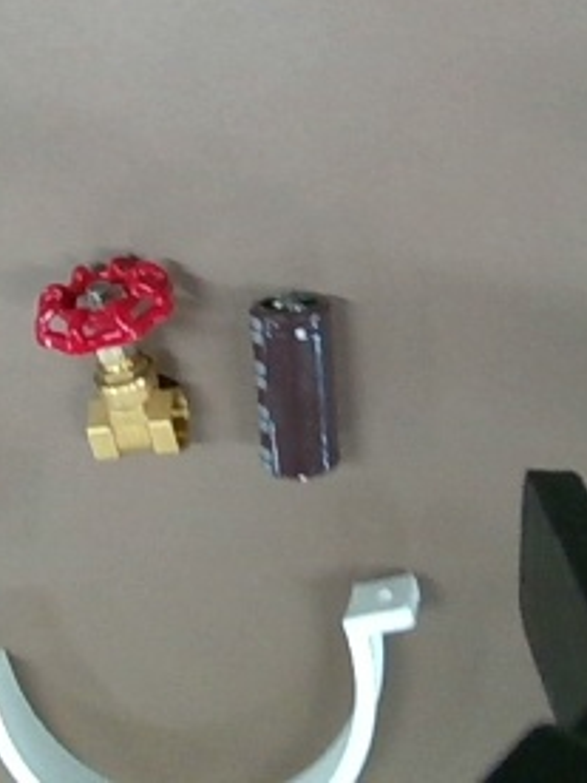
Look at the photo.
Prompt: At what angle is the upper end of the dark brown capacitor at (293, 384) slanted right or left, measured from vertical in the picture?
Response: 5° left.

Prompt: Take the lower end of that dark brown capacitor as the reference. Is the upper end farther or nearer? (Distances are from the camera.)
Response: Nearer.

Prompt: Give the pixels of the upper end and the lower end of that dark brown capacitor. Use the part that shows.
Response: (285, 293) and (302, 478)

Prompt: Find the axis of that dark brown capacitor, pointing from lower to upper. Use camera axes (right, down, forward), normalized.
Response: [-0.08, -0.95, -0.31]

